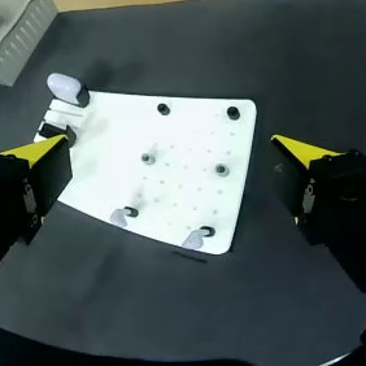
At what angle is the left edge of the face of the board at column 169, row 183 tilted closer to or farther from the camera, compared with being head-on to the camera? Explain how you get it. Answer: Normal (right, down, forward): (-0.34, -0.22, -0.91)
Result: 23 deg farther
